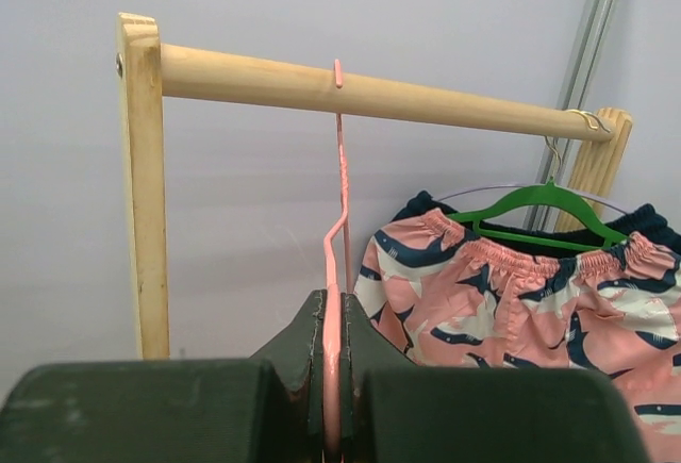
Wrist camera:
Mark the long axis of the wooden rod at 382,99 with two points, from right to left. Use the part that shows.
613,132 and 161,70
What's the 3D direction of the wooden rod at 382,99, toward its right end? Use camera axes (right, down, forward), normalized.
x=0.84, y=-0.06, z=0.53
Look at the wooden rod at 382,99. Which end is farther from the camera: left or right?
Right.
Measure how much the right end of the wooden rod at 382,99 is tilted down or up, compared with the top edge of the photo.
8 degrees down.
